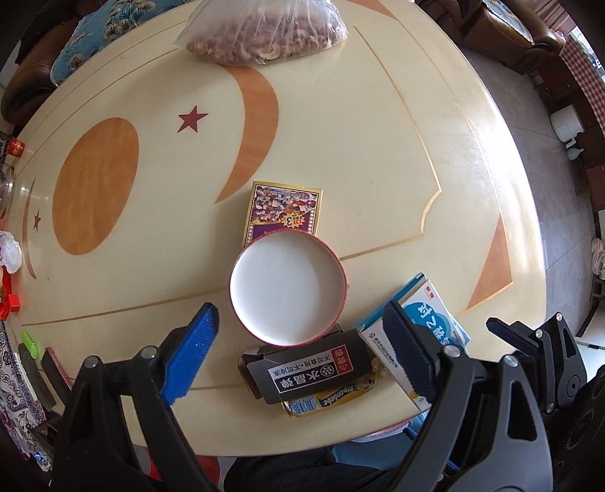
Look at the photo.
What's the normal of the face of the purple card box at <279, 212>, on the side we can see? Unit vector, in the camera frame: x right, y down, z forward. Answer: x=0.03, y=-0.07, z=-1.00
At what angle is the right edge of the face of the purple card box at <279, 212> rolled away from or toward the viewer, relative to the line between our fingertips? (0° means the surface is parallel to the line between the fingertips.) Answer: 1° away from the viewer
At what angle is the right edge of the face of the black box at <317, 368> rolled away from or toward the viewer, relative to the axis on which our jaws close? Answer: 1° away from the viewer
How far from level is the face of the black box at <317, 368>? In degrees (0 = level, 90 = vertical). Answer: 0°
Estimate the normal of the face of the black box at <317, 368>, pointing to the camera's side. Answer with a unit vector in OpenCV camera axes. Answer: x=0.04, y=-0.04, z=-1.00
